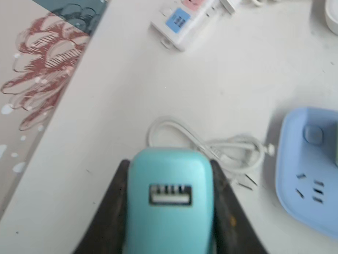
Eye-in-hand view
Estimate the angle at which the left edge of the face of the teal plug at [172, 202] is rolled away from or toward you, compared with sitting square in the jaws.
0 deg
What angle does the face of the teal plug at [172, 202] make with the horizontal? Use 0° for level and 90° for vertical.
33 deg
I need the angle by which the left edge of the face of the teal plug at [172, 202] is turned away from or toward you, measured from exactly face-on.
toward by 1 deg
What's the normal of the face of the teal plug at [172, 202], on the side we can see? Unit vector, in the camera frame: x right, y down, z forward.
(0.00, 0.05, -1.00)
